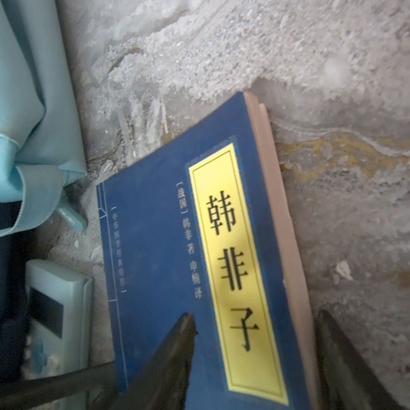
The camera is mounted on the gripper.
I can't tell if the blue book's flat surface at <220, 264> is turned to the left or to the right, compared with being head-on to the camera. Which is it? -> to the left
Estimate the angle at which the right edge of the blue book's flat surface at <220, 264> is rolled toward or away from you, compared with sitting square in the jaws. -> toward me by 35 degrees
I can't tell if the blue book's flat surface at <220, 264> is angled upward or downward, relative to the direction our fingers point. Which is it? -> upward
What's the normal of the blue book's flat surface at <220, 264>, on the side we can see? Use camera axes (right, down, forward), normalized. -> x=-0.71, y=0.03, z=-0.70
